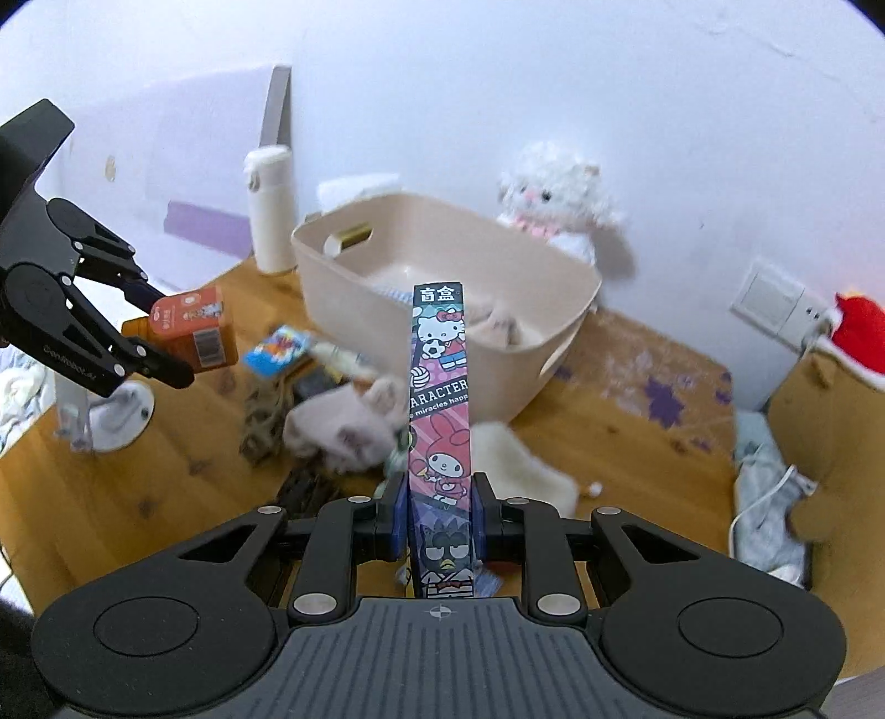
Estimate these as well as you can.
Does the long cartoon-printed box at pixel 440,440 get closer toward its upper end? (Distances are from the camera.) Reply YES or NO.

NO

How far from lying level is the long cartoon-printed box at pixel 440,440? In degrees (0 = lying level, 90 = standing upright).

23 deg.

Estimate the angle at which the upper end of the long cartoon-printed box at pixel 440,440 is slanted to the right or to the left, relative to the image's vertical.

0 deg.

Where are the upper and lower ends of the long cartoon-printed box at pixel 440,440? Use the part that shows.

440,282 and 439,597

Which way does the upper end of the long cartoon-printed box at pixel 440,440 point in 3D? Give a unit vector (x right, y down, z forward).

[0.00, -0.91, 0.41]

